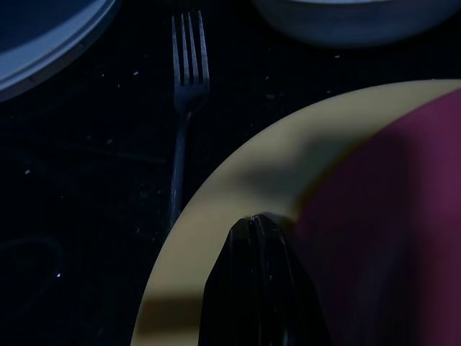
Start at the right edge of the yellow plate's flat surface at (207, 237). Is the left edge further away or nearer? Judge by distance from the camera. Further away.
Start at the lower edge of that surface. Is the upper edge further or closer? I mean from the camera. Further.
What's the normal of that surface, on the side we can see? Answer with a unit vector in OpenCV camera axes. [-0.14, -0.40, -0.91]
